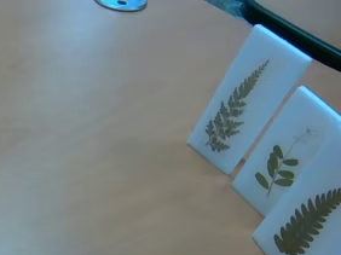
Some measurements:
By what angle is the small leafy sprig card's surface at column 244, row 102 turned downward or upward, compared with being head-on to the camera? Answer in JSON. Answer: {"direction": "down", "degrees": 7}
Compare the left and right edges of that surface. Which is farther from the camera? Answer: left
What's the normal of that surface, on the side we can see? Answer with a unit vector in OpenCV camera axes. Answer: [-0.58, 0.14, -0.80]
